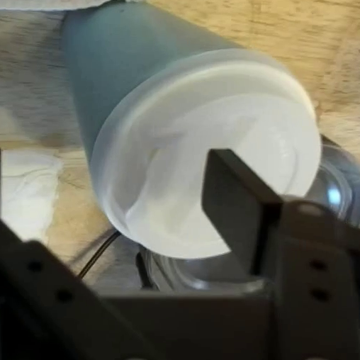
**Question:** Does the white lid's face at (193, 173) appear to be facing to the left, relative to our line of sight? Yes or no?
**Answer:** no

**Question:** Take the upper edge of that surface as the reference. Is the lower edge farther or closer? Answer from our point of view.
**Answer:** farther

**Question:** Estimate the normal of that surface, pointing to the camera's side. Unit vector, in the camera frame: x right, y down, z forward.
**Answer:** [0.36, 0.55, -0.75]

